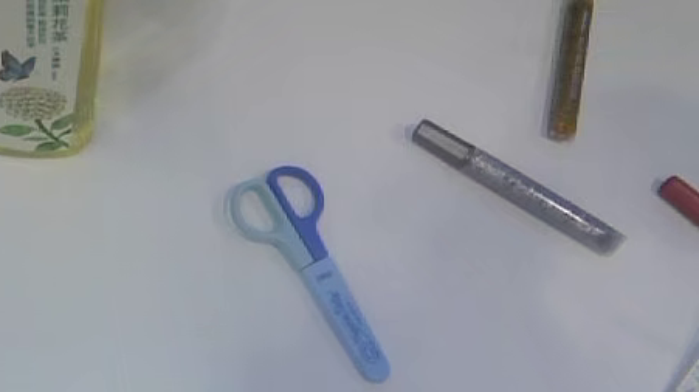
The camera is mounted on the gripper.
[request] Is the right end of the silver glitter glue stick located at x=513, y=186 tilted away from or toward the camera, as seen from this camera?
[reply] Away from the camera
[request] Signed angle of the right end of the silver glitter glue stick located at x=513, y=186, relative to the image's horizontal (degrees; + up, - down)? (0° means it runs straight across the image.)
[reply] -30
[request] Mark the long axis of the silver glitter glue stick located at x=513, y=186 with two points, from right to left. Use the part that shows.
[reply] x=617, y=247 and x=415, y=129
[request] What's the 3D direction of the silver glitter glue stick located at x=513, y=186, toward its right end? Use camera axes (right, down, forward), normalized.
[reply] x=0.85, y=0.51, z=0.10
